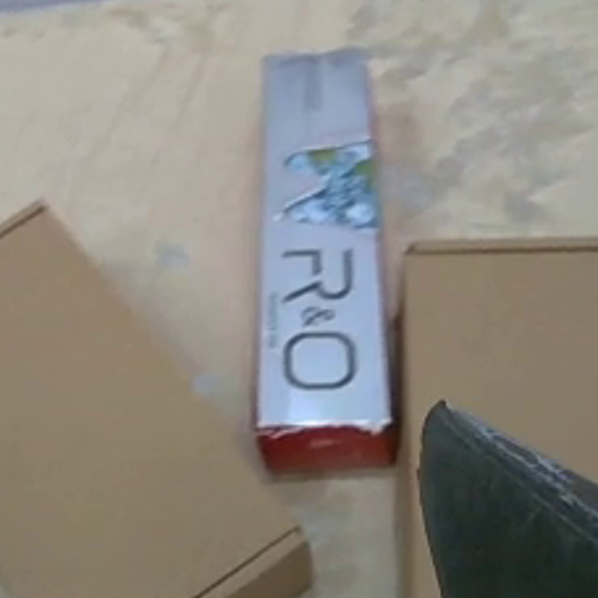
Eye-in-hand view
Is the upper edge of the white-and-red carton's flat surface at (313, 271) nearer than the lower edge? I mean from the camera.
No

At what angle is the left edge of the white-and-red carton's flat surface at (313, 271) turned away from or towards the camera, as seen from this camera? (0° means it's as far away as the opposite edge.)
Away by 3 degrees

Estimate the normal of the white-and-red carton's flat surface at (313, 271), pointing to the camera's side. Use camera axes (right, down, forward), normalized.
(-0.05, -0.53, -0.85)

